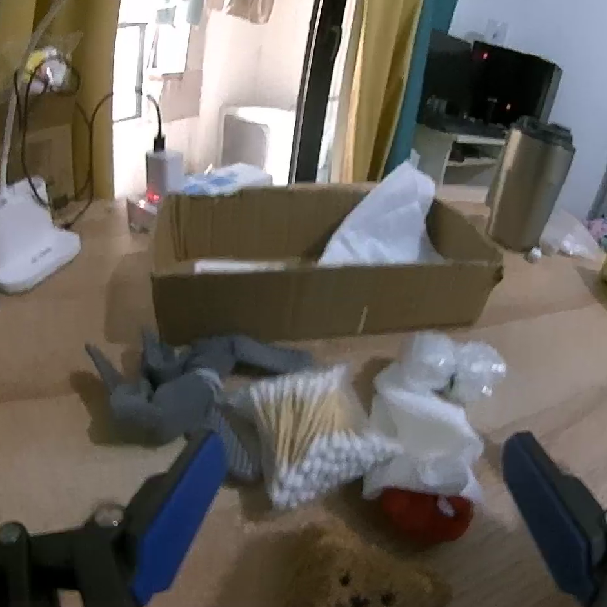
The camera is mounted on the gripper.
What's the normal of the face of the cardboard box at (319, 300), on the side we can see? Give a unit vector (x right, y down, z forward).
(0.18, 0.71, -0.68)
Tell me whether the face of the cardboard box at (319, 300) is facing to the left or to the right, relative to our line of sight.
right
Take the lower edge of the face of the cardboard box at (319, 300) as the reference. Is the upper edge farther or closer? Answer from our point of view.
closer
